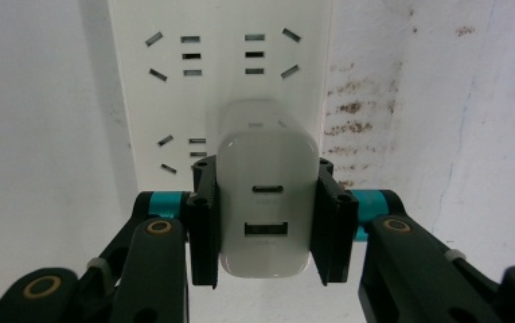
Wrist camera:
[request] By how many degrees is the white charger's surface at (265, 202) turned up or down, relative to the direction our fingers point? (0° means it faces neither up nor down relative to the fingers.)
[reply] 2 deg down
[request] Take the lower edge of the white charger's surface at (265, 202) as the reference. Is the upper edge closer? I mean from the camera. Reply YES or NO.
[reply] YES
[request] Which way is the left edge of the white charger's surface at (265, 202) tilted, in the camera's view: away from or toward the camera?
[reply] toward
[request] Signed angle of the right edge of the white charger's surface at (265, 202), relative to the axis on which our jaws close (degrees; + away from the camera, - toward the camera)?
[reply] 2
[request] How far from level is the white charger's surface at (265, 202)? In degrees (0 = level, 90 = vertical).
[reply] 4 deg
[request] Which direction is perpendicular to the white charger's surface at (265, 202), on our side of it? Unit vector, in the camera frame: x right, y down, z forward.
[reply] [0.13, 0.33, -0.93]
